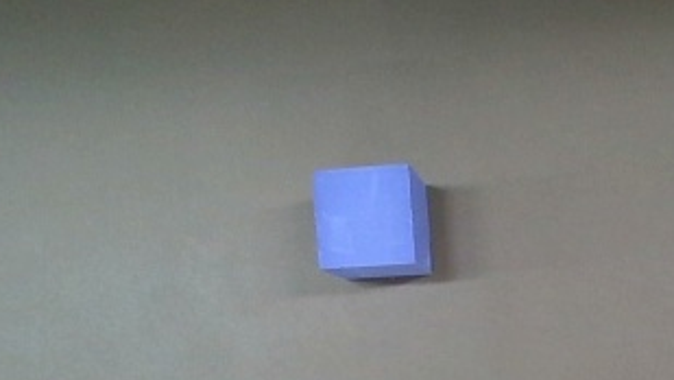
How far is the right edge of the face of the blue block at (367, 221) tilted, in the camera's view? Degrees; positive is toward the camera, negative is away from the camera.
11
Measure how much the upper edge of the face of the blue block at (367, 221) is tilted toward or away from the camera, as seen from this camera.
7 degrees away
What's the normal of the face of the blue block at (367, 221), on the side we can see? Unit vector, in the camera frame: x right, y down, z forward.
(-0.22, -0.15, -0.96)
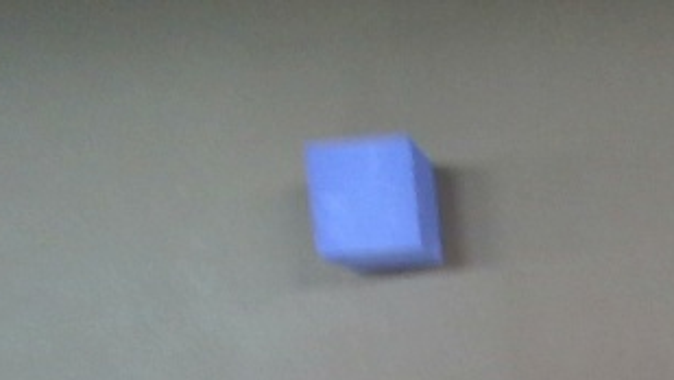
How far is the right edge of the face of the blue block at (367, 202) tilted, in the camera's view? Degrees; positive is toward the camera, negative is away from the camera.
13
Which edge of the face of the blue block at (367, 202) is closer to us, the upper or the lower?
lower
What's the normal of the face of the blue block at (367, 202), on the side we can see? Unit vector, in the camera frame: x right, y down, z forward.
(-0.25, -0.15, -0.96)
